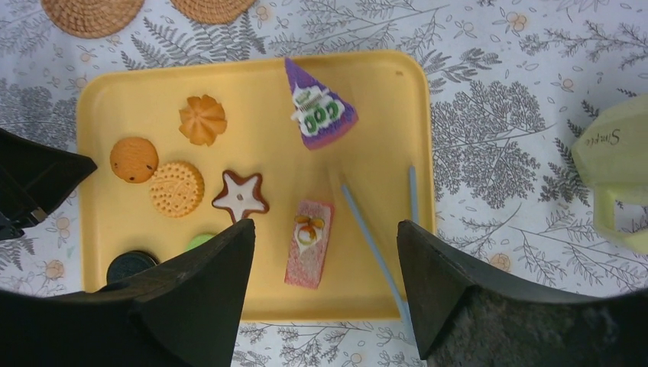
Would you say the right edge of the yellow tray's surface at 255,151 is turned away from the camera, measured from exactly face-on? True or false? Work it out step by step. Normal (right, down, forward): (-0.08, -0.03, -1.00)
Result: False.
